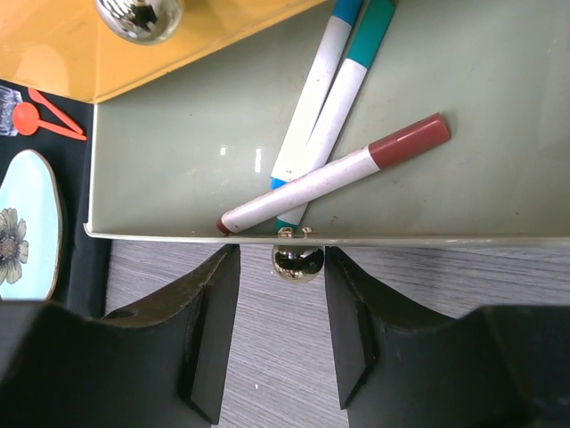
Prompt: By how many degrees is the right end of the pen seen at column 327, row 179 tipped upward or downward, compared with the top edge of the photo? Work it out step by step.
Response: Ends: right column 446, row 125; left column 218, row 229
Result: 24° up

